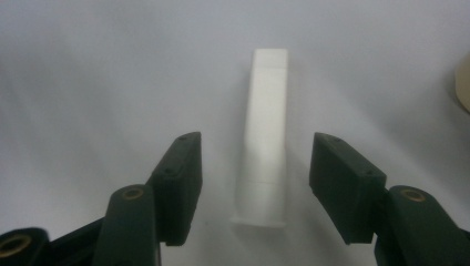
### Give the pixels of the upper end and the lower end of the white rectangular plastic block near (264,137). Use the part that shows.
(270,48) and (259,227)

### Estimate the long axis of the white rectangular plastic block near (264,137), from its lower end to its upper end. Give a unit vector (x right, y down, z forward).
[0.09, -0.95, 0.29]

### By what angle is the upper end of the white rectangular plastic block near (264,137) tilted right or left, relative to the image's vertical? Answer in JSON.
{"direction": "right", "degrees": 4}

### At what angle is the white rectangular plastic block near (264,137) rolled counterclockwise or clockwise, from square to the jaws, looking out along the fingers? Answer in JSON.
{"direction": "clockwise", "degrees": 6}

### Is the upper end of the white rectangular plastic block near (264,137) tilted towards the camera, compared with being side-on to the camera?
no

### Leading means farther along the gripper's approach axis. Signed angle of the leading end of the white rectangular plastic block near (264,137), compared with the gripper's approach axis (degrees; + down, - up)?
-55

